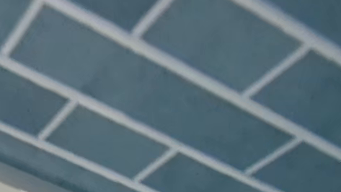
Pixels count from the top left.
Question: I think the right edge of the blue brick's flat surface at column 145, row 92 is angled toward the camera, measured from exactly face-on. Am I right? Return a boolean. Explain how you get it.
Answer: Normal (right, down, forward): [0.15, 0.69, -0.70]
Result: False

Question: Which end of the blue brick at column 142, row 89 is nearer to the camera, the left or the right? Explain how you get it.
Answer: Ends: right column 270, row 159; left column 26, row 26
Axis, left to right (right, down, forward): [0.69, 0.44, 0.58]
Result: The left end

